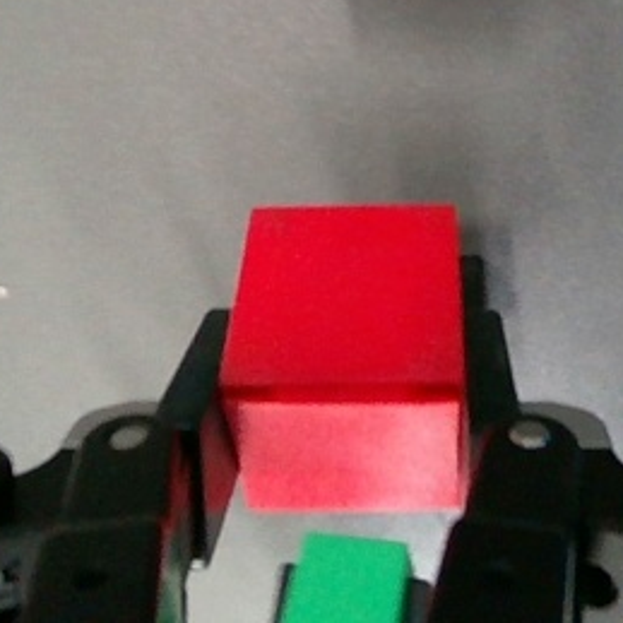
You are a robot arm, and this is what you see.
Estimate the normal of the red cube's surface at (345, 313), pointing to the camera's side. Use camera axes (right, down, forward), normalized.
x=-0.07, y=-0.63, z=-0.77

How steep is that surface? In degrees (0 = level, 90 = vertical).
89 deg

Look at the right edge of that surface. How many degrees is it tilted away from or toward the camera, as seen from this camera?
3 deg toward

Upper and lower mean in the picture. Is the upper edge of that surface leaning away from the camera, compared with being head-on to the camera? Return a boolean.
true

